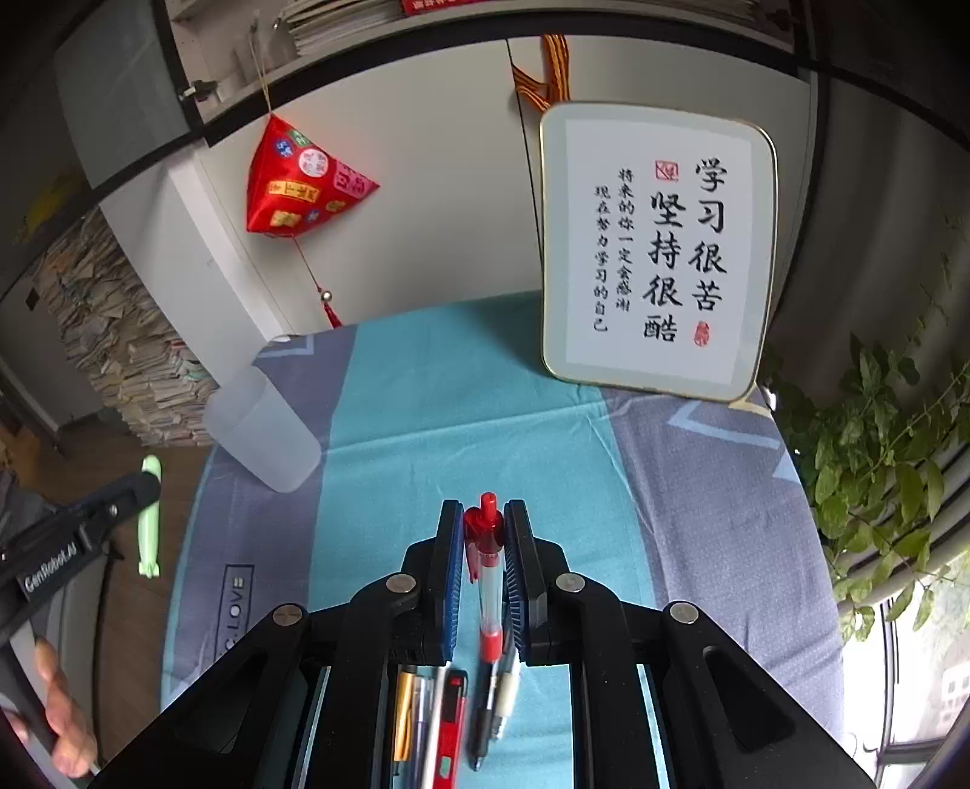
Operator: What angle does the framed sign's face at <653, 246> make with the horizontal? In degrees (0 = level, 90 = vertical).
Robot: 65 degrees
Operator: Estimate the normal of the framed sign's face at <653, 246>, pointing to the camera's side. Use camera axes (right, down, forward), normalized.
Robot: x=-0.34, y=0.41, z=-0.85
